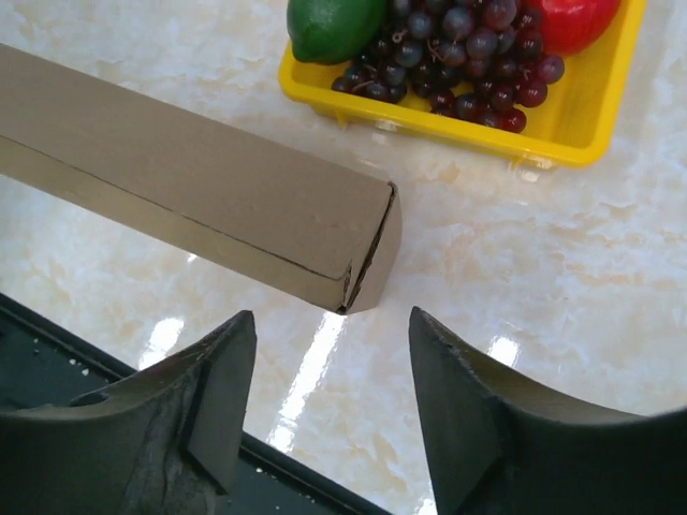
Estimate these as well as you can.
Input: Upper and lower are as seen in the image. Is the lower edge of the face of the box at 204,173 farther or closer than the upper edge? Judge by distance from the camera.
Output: Closer
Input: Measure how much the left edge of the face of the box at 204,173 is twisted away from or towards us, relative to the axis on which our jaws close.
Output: 2° towards us
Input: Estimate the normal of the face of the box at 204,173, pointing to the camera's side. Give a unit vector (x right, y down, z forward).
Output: x=0.05, y=-0.52, z=-0.86
